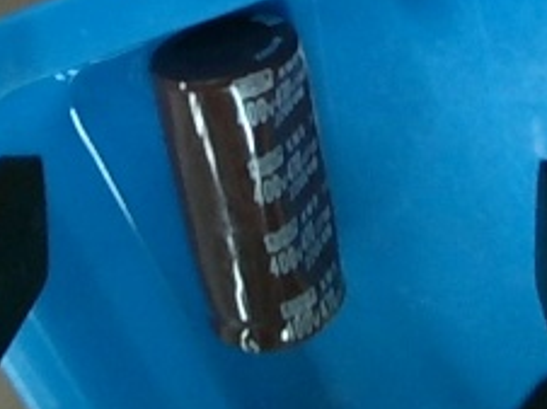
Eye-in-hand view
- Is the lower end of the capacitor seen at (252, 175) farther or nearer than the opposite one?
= Farther.
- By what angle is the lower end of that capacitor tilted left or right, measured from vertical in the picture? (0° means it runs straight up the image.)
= 12° right.
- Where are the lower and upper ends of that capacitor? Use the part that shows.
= (287, 345) and (220, 19)
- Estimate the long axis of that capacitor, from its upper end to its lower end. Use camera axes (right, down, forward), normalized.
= x=0.18, y=0.80, z=0.58
